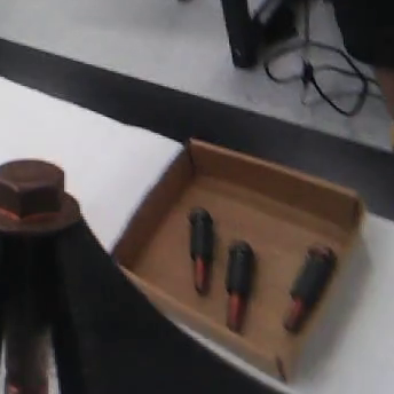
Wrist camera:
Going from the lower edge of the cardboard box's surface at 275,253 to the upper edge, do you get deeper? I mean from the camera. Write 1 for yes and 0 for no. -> 1
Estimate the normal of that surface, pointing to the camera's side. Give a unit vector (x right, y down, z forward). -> (-0.16, -0.59, -0.79)
